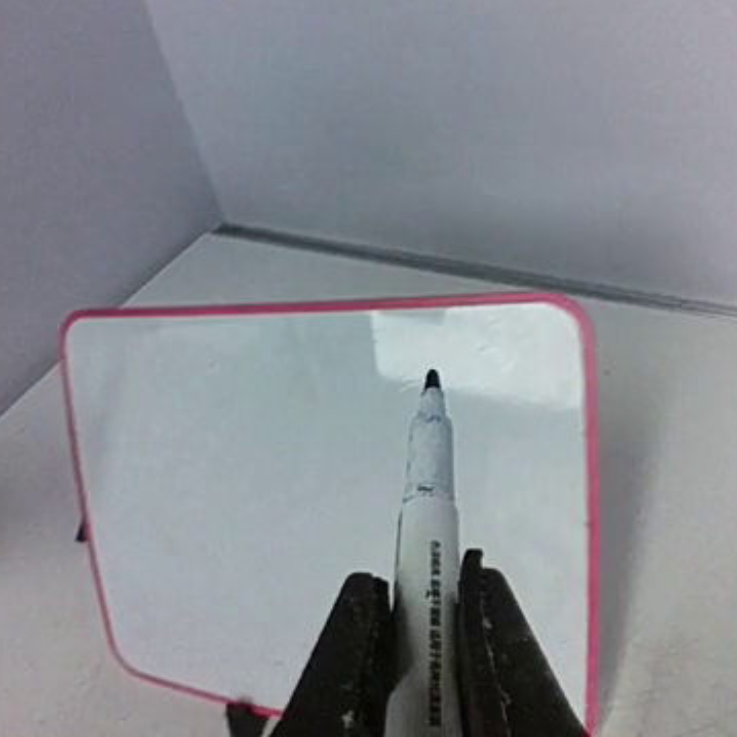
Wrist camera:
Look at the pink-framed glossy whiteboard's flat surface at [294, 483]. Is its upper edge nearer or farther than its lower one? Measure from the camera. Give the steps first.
Normal (right, down, forward): (-0.34, 0.20, -0.92)
Result: Nearer
